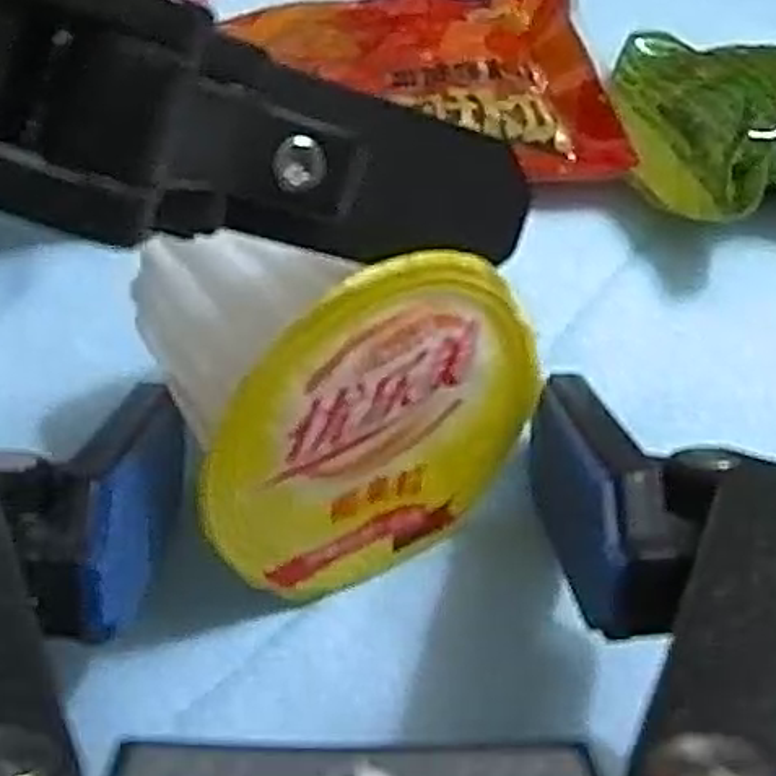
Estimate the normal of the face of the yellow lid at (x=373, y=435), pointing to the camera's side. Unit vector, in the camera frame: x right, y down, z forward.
(0.50, 0.60, -0.62)
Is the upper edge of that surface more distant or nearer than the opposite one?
nearer
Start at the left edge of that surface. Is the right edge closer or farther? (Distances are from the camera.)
farther
